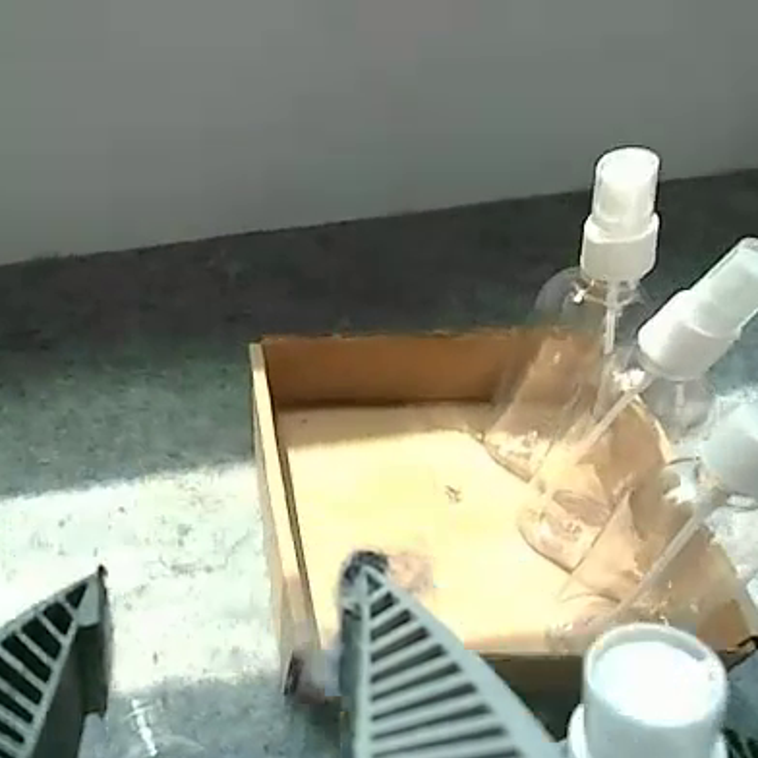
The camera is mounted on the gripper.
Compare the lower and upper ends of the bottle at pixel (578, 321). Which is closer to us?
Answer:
The upper end
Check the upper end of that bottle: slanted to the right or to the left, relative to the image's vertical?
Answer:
To the right
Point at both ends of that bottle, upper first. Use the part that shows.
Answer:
(663, 154) and (501, 470)
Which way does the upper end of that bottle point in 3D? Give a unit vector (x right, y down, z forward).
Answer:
[0.19, -0.70, -0.69]
